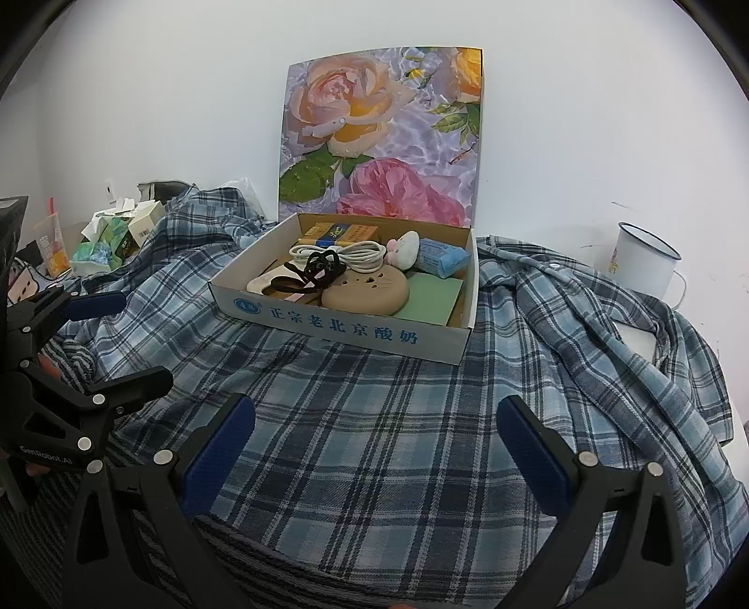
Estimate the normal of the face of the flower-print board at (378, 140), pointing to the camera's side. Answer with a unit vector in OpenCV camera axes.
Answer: (-0.36, 0.34, -0.87)
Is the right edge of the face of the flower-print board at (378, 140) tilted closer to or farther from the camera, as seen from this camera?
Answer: Closer to the camera
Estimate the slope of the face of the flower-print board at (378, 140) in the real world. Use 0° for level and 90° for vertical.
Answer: 75 degrees
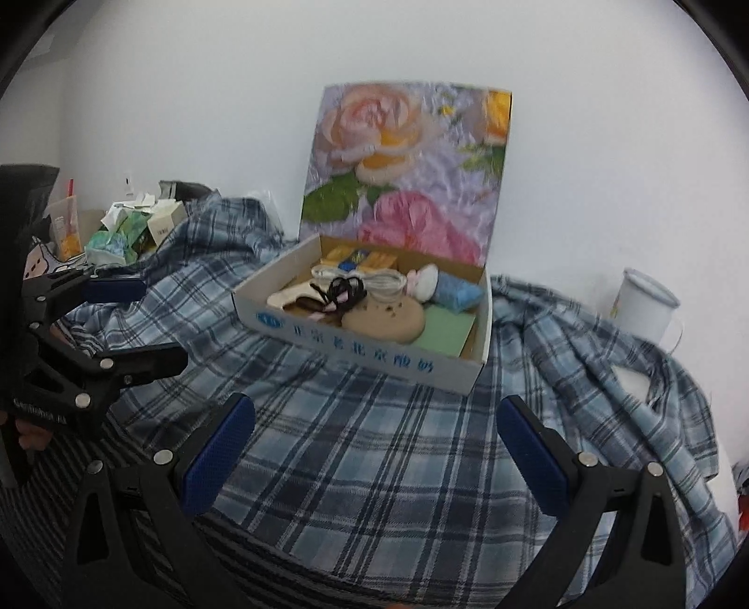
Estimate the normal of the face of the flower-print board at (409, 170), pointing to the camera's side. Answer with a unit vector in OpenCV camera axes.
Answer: (-0.38, 0.23, -0.90)
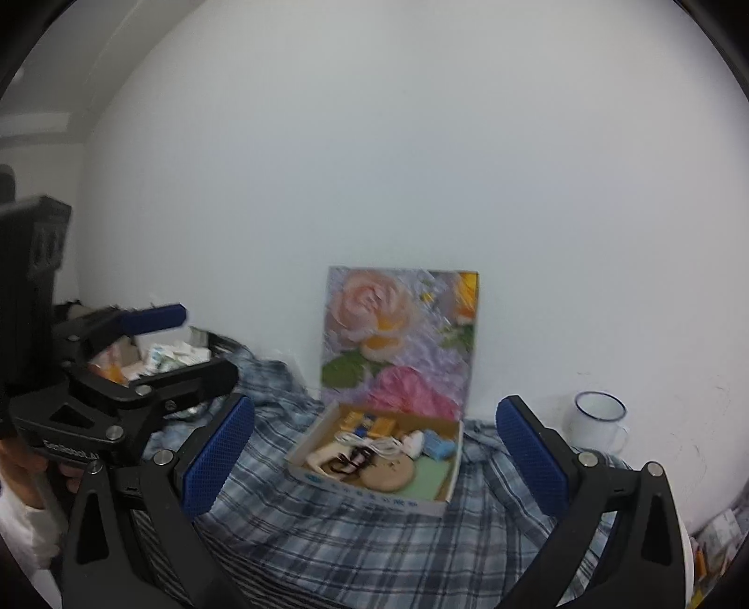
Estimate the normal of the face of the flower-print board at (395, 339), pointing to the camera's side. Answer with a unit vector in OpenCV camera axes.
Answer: (-0.40, -0.04, -0.92)
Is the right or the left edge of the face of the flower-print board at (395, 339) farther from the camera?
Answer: The left edge
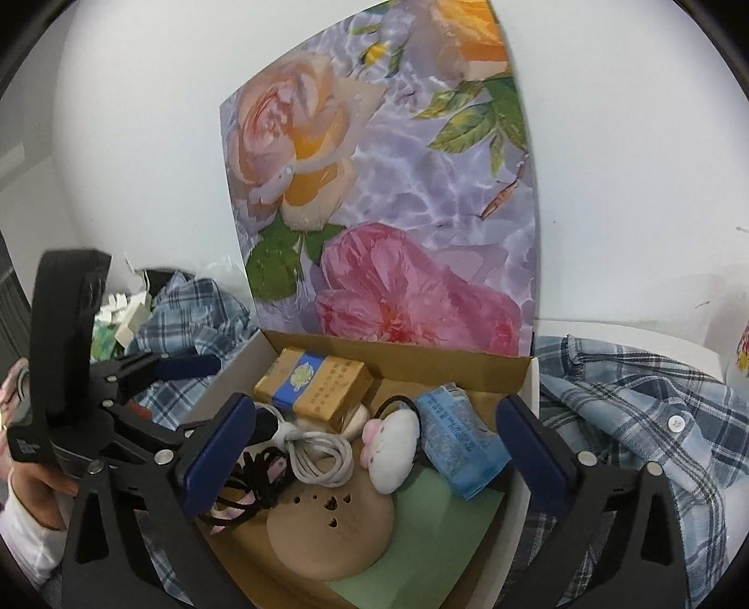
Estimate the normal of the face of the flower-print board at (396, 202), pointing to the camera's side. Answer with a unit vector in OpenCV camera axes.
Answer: (-0.53, 0.36, -0.77)
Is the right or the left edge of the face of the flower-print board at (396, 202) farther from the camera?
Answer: The left edge
